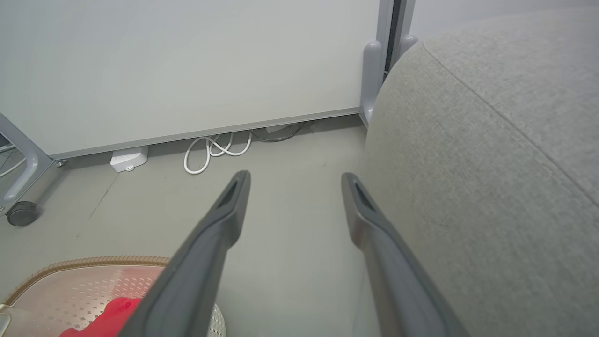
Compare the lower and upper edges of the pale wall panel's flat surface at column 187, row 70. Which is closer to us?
The upper edge
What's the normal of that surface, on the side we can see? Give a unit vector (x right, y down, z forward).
[0.08, 0.72, -0.69]
